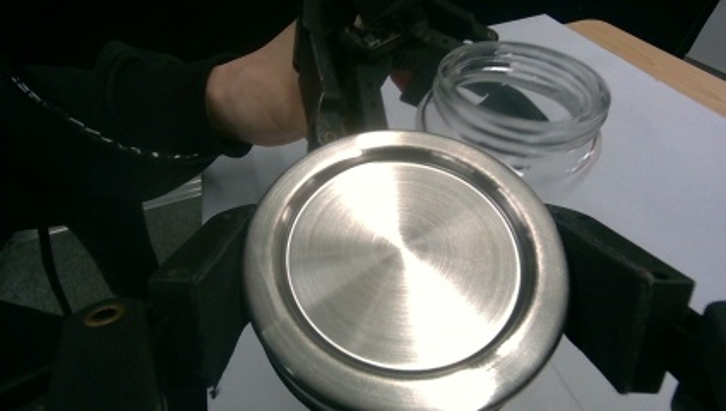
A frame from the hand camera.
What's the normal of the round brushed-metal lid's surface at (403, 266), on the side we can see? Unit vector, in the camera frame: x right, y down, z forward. (0.00, -0.48, -0.88)
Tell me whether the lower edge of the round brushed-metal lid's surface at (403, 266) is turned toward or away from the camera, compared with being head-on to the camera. toward the camera
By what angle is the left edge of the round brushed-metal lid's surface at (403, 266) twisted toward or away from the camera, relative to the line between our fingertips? 1 degree away from the camera
